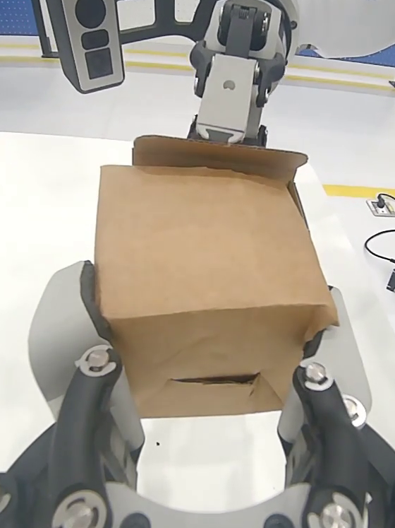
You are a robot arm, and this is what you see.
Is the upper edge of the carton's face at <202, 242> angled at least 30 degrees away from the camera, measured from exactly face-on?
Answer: Yes
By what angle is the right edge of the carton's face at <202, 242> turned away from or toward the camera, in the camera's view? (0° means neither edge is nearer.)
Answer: 6 degrees away from the camera
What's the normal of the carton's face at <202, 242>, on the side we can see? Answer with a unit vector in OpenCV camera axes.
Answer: [0.06, -0.68, -0.73]
